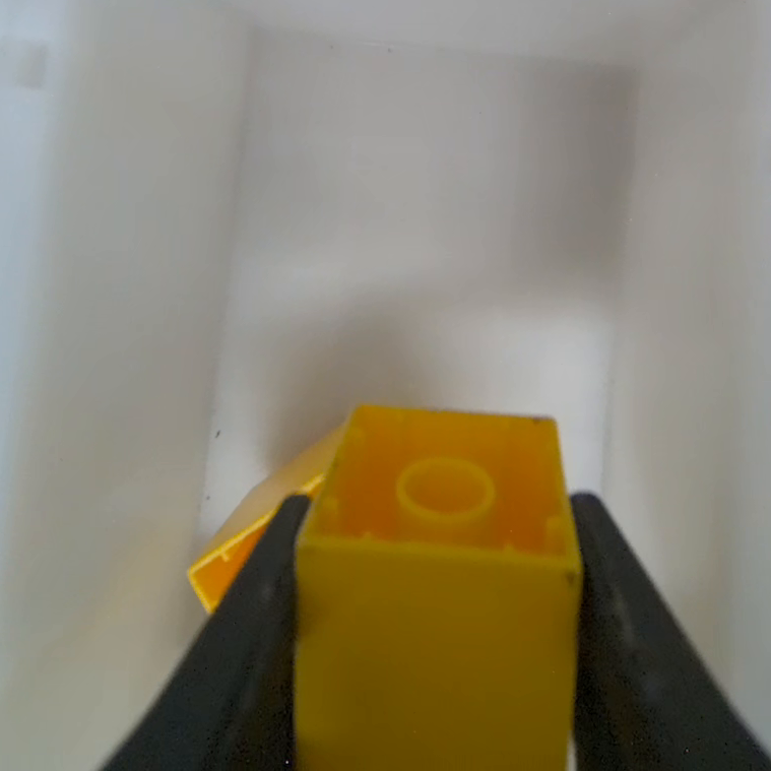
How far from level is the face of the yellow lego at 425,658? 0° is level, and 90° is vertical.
9°
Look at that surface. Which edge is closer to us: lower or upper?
Upper
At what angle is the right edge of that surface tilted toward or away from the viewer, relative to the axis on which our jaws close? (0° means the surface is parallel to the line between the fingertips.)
3° toward
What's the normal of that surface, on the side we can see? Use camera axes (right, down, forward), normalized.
(-0.12, 0.37, -0.92)
